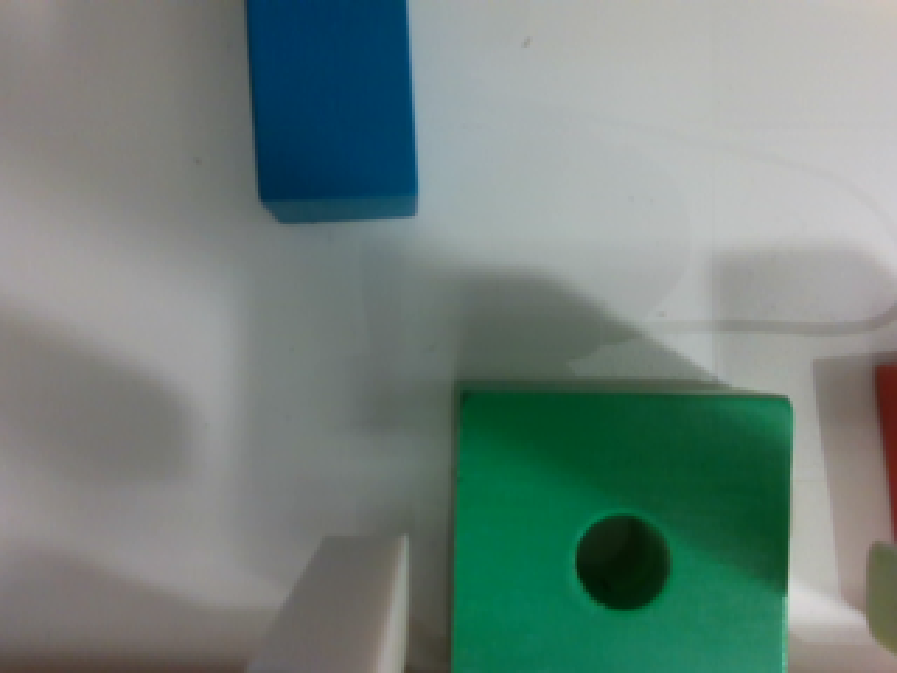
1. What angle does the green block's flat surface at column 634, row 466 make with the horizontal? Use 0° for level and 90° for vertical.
4°
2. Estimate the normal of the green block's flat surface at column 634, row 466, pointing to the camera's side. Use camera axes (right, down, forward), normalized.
x=0.00, y=0.07, z=-1.00
